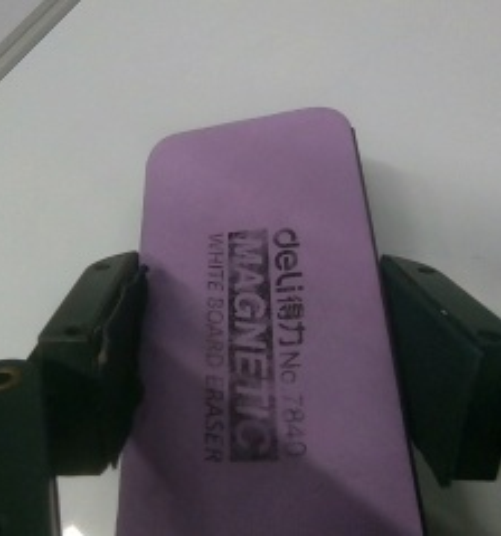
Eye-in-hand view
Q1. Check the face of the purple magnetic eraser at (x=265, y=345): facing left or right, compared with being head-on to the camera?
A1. left

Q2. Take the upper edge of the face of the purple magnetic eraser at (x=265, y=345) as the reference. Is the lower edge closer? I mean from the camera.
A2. yes

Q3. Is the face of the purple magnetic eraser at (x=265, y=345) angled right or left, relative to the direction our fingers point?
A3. left

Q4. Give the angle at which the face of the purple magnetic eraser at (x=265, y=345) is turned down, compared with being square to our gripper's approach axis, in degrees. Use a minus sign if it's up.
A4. -43

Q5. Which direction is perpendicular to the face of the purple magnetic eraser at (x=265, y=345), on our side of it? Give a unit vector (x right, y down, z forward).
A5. (-0.17, -0.42, -0.89)

